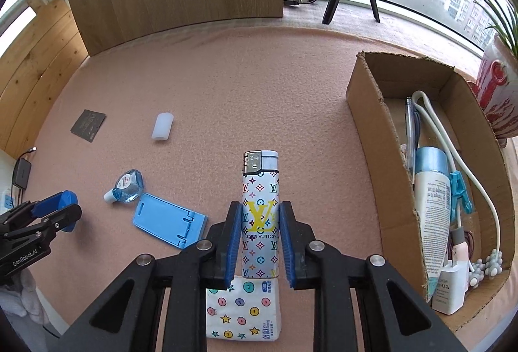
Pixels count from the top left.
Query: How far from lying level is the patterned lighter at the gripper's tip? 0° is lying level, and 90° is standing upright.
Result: 11°
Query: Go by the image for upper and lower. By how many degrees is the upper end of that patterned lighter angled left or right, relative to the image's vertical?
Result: 3° right
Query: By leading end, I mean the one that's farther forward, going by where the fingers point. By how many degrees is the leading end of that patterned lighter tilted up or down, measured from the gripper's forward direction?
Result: 61° up
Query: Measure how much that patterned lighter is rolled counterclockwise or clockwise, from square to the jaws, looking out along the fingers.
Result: 3° clockwise
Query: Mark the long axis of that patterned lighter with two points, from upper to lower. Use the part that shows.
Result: column 263, row 150 and column 256, row 278
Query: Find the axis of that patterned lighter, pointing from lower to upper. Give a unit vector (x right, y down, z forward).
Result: x=0.05, y=-0.99, z=0.15
